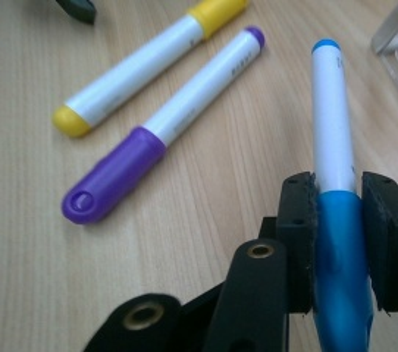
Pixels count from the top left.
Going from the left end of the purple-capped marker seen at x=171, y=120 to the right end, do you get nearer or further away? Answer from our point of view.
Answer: Further away.
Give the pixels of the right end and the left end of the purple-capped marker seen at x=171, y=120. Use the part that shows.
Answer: x=261, y=32 and x=70, y=219
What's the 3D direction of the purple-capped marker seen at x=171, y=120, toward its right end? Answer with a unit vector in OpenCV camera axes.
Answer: (0.62, -0.75, 0.25)
